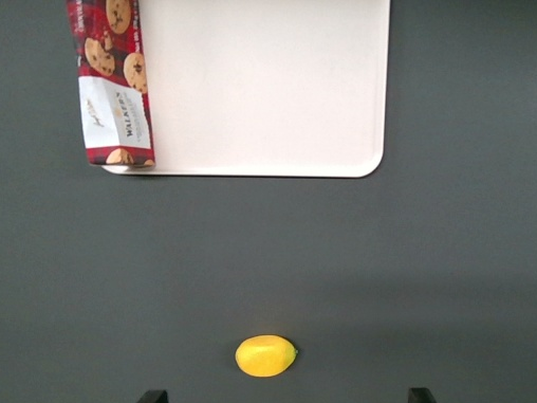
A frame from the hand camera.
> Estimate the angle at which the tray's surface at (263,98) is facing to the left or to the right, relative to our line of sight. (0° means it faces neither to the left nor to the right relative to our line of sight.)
To the left by 7 deg
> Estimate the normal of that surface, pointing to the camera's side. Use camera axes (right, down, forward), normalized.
(-0.12, 0.09, -0.99)
